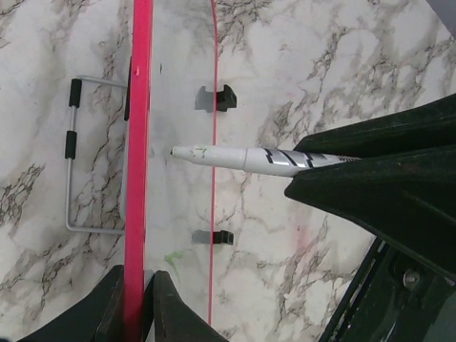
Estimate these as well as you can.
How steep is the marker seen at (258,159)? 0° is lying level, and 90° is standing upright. 33 deg.
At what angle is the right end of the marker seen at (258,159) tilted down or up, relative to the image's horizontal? 4 deg down.
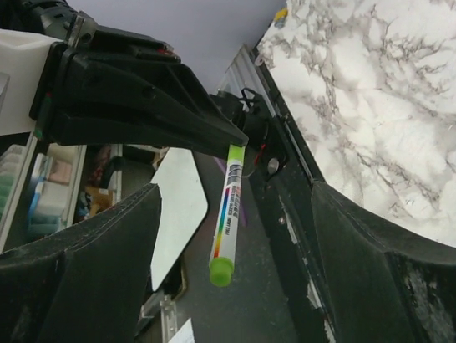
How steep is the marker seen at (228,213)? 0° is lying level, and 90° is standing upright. 23 deg.
